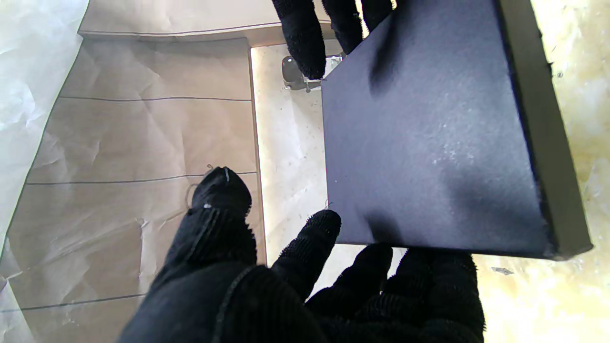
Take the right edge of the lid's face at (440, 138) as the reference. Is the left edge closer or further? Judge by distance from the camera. Further
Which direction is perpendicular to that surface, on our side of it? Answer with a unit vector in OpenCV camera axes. [-0.88, 0.02, -0.47]
